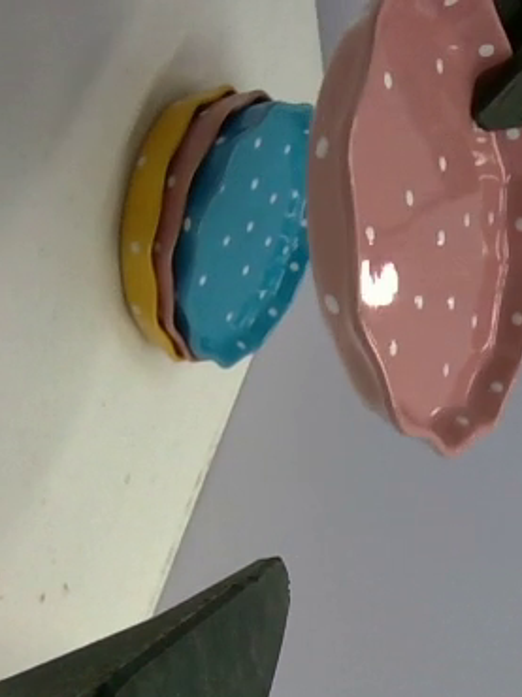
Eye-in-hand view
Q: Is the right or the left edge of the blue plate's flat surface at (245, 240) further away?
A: The right edge.
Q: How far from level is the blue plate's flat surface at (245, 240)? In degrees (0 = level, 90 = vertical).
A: 11°.
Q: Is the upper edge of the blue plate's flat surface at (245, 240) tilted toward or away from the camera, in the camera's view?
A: Toward the camera.
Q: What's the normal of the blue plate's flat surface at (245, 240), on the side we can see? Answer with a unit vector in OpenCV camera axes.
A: x=0.84, y=0.38, z=-0.38
